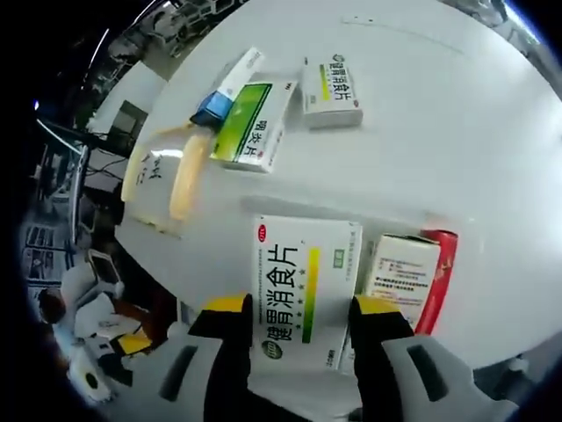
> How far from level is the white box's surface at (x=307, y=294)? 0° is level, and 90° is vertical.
10°.
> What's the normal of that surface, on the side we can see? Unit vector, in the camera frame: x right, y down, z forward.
(-0.19, -0.01, -0.98)
